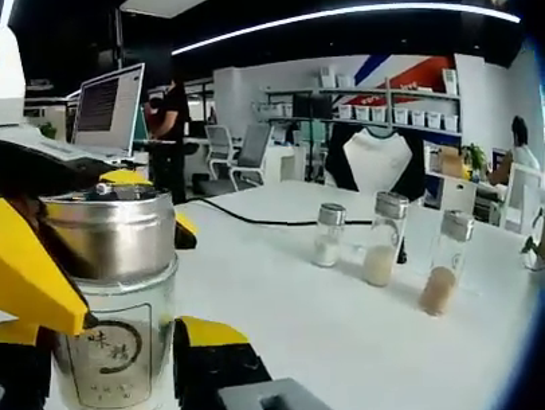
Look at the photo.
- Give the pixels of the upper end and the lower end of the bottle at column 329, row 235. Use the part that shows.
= column 333, row 204 and column 323, row 267
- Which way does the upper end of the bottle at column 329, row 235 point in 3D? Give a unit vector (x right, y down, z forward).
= x=0.05, y=-0.98, z=-0.21
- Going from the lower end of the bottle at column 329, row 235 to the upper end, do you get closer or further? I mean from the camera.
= Closer
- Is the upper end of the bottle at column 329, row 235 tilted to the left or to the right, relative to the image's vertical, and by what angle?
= 8 degrees to the right
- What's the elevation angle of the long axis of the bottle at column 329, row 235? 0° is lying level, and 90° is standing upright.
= 87 degrees
